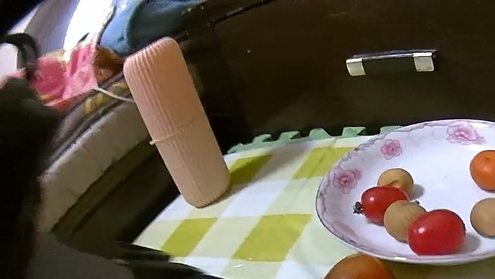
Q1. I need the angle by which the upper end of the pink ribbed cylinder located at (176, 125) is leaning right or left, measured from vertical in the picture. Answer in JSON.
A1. {"direction": "left", "degrees": 25}

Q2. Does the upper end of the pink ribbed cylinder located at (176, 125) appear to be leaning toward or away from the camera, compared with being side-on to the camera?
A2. toward

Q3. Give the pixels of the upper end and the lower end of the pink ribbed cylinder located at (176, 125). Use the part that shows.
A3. (142, 48) and (215, 202)

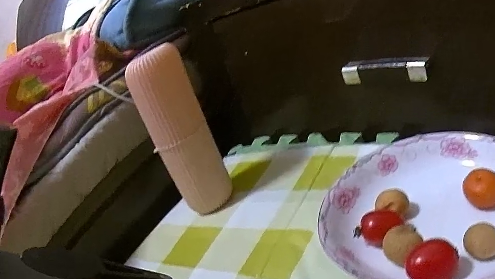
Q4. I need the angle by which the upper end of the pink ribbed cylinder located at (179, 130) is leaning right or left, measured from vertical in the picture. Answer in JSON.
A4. {"direction": "left", "degrees": 24}

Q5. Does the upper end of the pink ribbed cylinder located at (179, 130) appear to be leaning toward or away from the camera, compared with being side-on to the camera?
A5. toward

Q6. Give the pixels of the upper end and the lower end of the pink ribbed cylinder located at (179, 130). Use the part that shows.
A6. (147, 51) and (216, 209)

